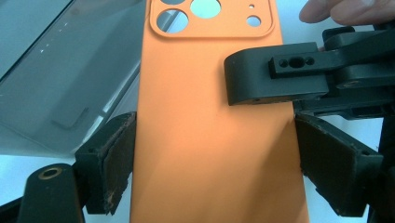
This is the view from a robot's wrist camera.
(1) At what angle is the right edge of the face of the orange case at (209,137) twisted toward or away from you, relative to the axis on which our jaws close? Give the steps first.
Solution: Normal (right, down, forward): [-0.01, -0.20, -0.98]
Line between the fingertips: [1.00, 0.00, 0.00]
Result: Toward me by 1°.
